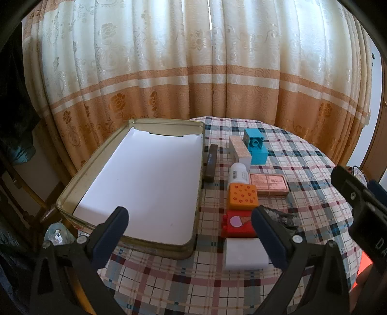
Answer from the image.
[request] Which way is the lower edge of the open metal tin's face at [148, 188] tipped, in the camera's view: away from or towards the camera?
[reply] Towards
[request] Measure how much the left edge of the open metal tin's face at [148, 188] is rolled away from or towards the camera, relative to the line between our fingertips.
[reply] Towards by 1 deg
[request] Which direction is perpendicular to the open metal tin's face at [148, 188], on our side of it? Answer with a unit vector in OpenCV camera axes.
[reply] (0.06, -0.80, -0.60)
